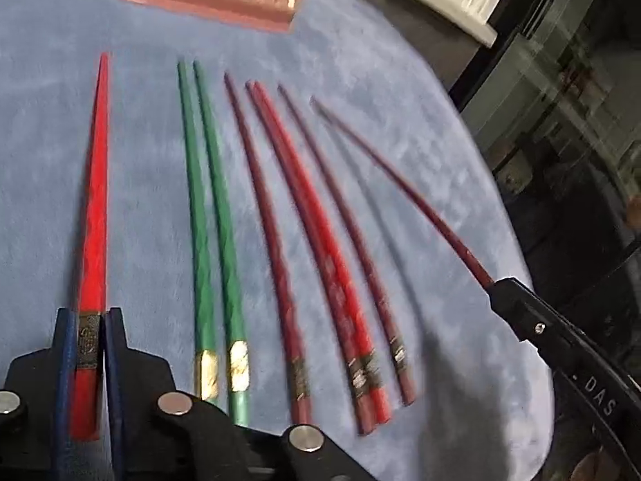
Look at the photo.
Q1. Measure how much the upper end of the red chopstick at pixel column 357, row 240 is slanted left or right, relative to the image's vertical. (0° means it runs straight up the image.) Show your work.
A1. Ends: upper column 279, row 86; lower column 410, row 403
Result: 22° left

